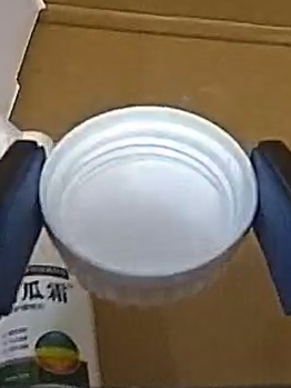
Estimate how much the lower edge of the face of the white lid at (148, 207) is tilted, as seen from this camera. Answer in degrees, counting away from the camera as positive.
-28

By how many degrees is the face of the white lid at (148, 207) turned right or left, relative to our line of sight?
2° right

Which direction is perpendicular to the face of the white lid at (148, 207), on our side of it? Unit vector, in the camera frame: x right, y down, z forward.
x=0.03, y=-0.48, z=-0.88

